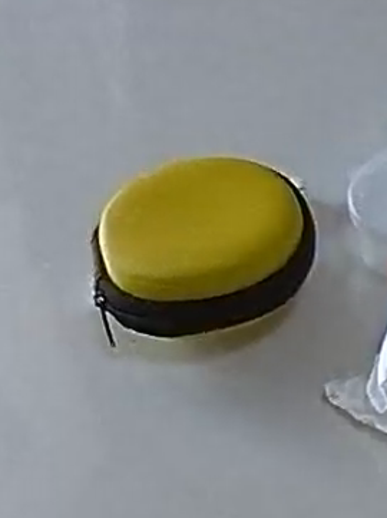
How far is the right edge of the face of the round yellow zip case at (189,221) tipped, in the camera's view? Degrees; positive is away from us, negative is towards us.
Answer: -10
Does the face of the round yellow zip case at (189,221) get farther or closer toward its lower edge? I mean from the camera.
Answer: closer
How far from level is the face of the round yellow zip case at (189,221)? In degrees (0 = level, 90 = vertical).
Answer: 3 deg
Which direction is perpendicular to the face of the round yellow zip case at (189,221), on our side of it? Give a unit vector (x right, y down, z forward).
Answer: (-0.12, -0.73, -0.67)
